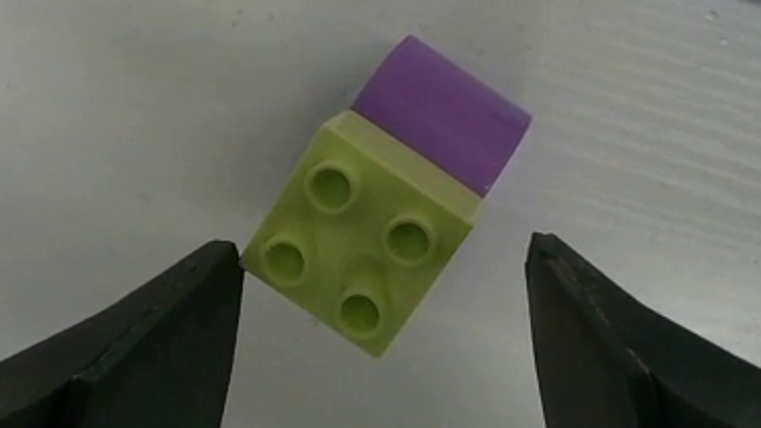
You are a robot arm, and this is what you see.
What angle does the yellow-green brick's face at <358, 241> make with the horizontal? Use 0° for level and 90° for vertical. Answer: 0 deg
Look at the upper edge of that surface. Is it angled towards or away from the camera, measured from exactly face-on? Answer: towards the camera
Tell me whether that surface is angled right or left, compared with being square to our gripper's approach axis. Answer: left
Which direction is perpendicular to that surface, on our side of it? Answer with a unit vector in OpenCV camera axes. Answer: x=-0.21, y=0.26, z=-0.94
